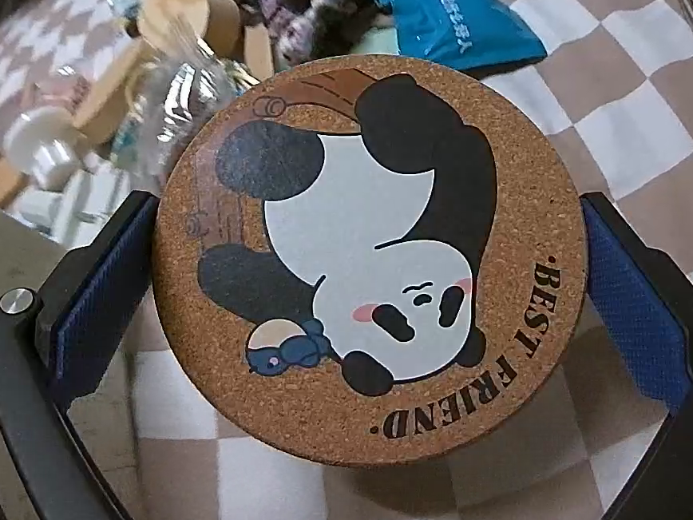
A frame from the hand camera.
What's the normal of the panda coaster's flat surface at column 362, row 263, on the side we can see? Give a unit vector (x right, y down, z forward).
(-0.08, -0.17, -0.98)
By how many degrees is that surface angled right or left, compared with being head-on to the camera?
3° left
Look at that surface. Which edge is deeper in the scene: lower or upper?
Upper
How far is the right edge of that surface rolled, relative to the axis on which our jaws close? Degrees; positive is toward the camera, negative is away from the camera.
2
